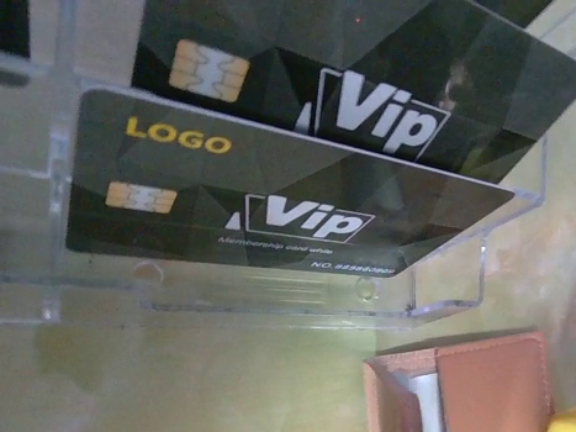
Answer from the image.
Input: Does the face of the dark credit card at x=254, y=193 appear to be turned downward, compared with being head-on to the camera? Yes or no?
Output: yes
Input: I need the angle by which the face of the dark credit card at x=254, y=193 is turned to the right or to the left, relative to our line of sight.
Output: to the right by 5 degrees
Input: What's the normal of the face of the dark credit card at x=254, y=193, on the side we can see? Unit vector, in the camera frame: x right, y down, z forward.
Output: [0.07, 0.87, -0.48]
